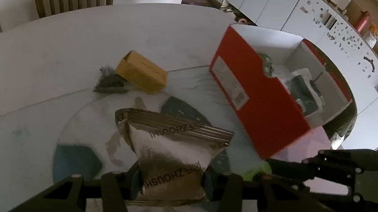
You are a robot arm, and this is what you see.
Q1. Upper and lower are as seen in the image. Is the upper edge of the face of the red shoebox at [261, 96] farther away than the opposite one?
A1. no

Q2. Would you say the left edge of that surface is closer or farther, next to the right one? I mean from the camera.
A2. farther

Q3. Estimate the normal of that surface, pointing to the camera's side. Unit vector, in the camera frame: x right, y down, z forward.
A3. [-0.87, 0.18, -0.46]

